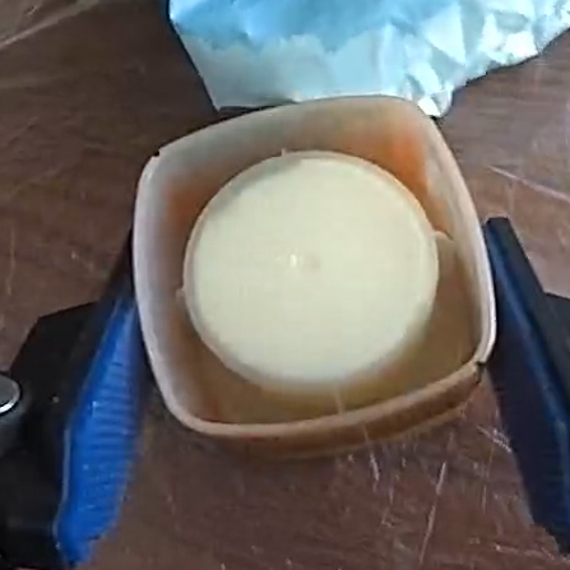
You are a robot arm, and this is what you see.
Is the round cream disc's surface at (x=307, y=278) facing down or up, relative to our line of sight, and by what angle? Up by 16°
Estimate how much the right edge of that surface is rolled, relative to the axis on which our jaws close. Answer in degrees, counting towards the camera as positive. 10
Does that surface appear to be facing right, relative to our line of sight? No
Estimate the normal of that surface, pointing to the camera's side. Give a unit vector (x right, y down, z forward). (-0.21, -0.27, -0.94)
